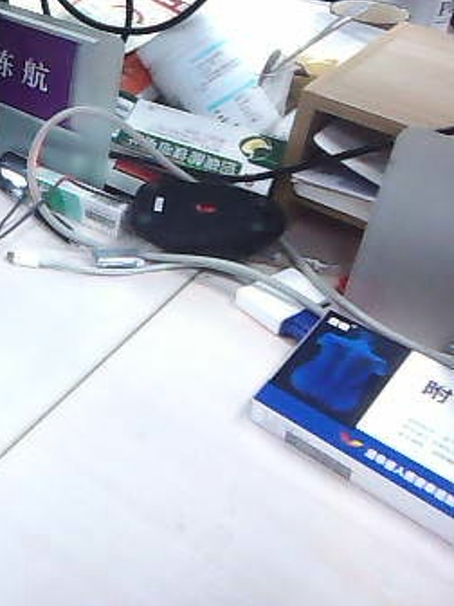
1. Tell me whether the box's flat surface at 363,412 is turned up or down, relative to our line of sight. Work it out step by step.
Normal (right, down, forward): (0.09, -0.66, -0.75)
Result: Up.
